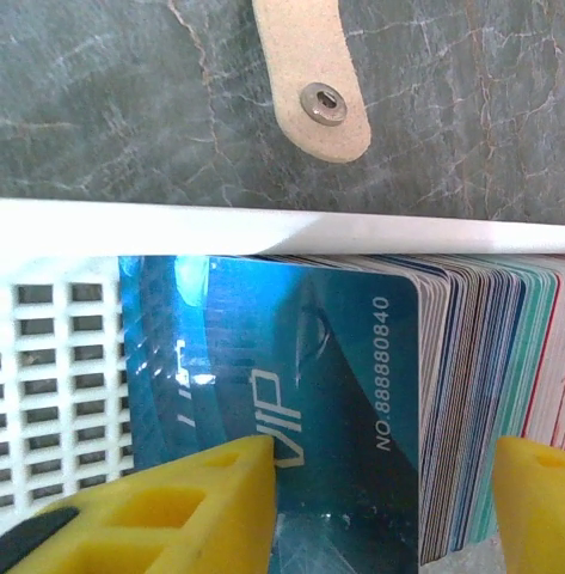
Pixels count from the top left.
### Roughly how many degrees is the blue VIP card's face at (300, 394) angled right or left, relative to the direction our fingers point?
19 degrees left

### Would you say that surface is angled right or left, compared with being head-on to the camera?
left

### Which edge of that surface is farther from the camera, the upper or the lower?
lower

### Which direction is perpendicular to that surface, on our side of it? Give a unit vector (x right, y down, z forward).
[-0.51, 0.28, -0.81]

